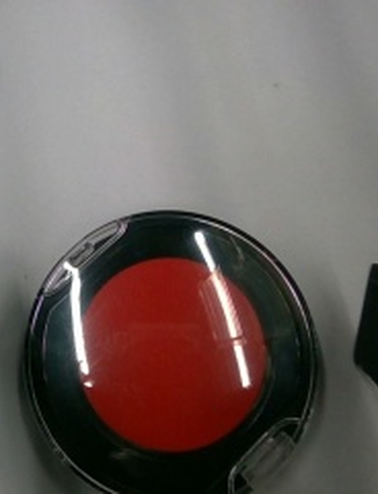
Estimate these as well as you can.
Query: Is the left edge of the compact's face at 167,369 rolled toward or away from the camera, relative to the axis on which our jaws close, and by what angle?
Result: away by 1°
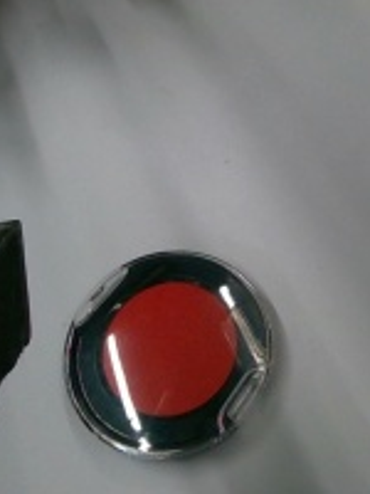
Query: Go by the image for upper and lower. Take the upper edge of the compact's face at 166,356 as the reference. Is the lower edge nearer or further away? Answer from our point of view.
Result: nearer
